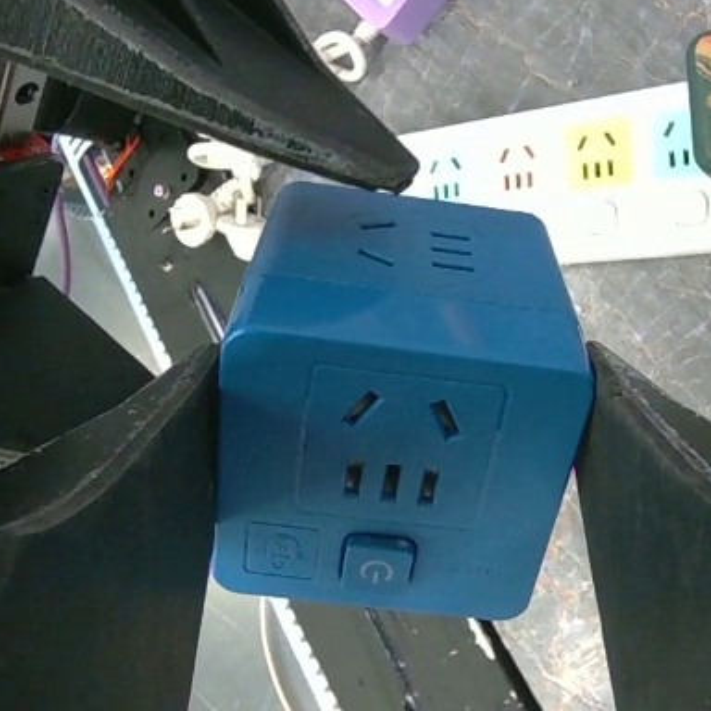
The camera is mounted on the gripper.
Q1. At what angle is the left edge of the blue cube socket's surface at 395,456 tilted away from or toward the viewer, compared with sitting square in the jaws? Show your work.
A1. Normal (right, down, forward): (-0.03, 0.54, -0.84)
Line between the fingertips: (1.00, 0.00, -0.07)
Result: toward by 2 degrees

